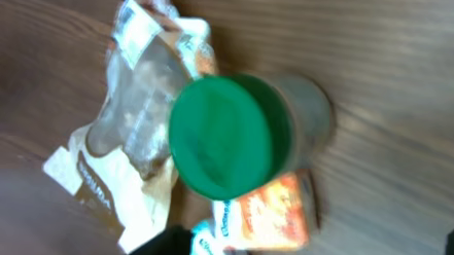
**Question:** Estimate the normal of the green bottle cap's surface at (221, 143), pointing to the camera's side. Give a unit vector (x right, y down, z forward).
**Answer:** (-0.61, 0.15, -0.78)

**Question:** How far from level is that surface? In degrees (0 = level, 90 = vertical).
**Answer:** 2°

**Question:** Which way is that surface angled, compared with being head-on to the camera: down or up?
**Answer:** Down

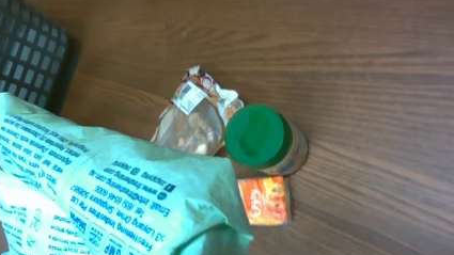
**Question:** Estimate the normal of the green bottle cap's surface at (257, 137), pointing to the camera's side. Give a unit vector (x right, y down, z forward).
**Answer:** (-0.44, -0.23, -0.87)

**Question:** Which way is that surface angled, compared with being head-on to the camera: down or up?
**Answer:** Up

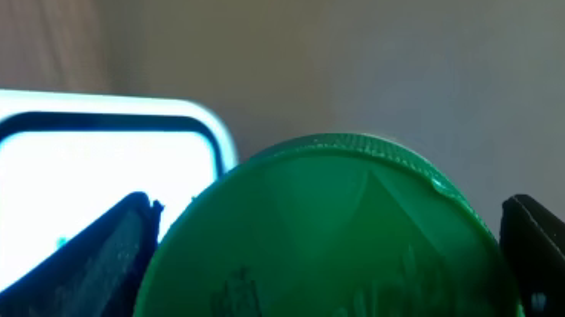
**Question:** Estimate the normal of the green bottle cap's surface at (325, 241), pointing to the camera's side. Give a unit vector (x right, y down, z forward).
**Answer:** (-0.12, 0.20, -0.97)

